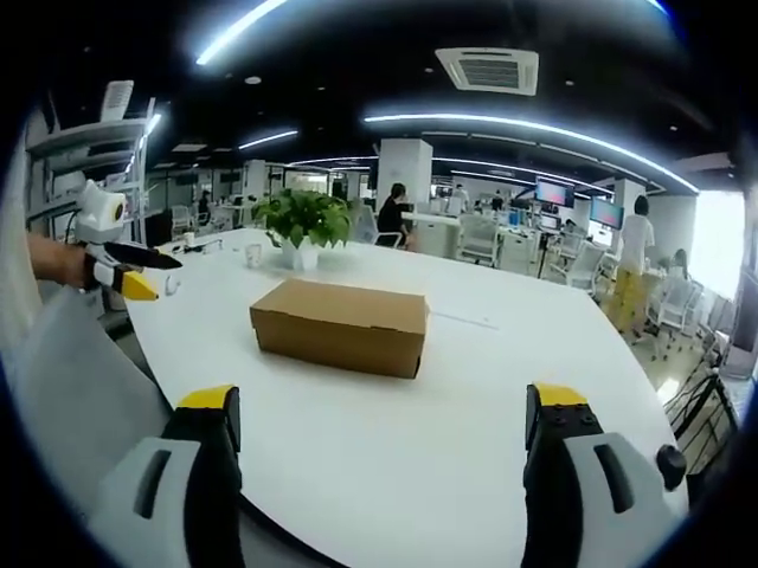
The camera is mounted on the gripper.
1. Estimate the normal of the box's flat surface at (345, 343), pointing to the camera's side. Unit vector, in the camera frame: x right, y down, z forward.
(-0.16, 0.37, -0.92)
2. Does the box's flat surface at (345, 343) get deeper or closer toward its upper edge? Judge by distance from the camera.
closer
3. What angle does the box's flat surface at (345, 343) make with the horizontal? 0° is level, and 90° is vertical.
88°
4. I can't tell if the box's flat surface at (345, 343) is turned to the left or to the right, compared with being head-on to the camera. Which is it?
left
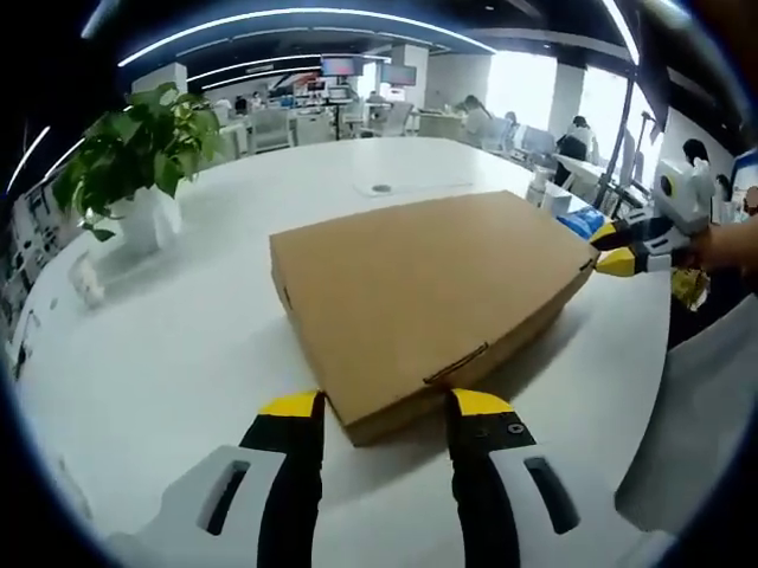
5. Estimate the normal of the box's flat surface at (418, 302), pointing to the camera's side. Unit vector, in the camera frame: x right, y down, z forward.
(0.05, -0.72, -0.70)
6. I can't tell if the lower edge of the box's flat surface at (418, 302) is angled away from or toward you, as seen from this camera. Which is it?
toward
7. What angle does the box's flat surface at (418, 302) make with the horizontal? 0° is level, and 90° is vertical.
2°
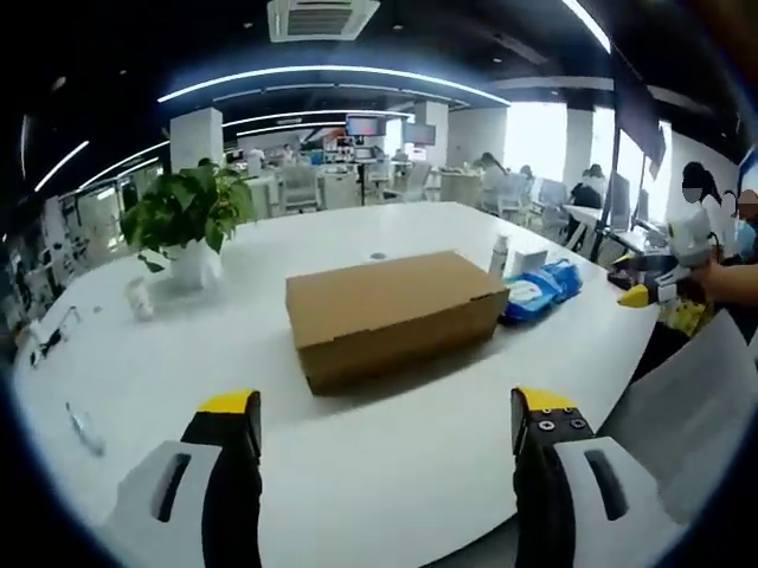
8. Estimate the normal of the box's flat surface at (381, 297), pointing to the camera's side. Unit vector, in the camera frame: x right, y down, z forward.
(-0.01, -0.85, -0.53)
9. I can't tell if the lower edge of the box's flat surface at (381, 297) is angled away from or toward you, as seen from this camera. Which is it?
toward
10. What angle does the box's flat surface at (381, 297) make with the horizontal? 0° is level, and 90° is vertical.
2°
